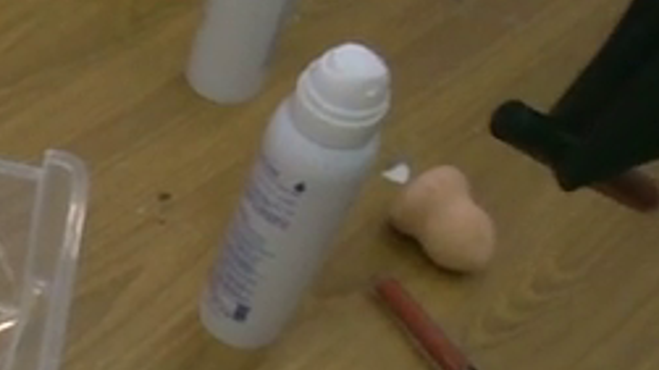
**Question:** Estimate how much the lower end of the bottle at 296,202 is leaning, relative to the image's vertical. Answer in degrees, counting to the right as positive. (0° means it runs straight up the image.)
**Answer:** -23

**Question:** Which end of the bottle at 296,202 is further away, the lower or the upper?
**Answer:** The lower end

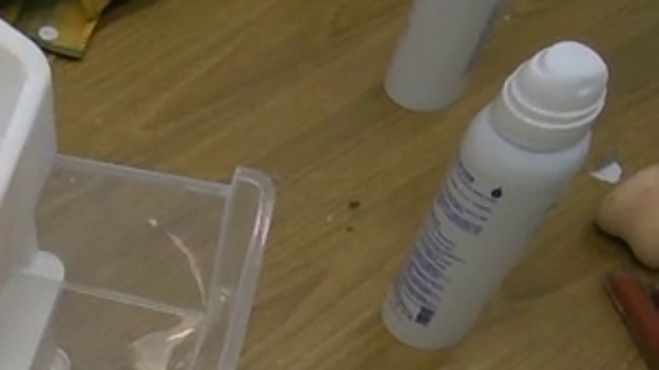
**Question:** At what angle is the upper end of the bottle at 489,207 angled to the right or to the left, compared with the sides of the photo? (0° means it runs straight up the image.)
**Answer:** 31° to the right

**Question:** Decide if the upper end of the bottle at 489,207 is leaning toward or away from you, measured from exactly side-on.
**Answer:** Toward me

